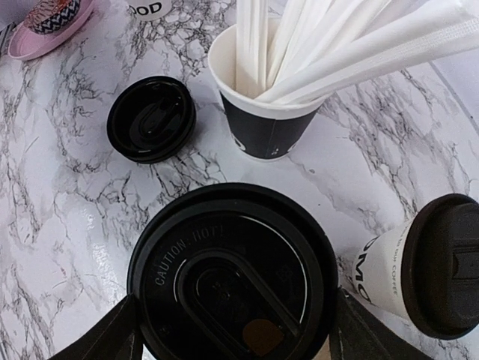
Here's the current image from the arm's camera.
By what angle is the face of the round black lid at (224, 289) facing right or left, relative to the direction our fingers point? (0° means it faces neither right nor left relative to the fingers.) 5 deg left.
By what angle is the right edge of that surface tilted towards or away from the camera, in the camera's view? 6 deg towards.
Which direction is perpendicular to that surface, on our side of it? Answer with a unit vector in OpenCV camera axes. [-0.05, -0.32, -0.94]
